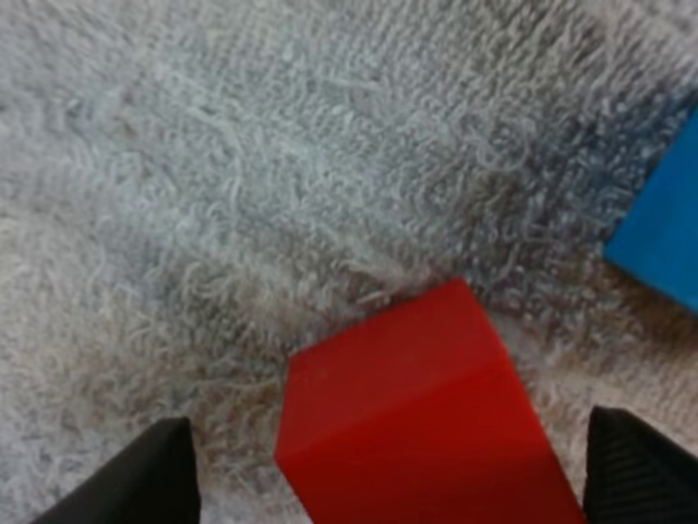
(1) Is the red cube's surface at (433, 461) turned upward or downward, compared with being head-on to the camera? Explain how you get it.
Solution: Normal (right, down, forward): (0.04, 0.29, -0.96)
Result: Downward.
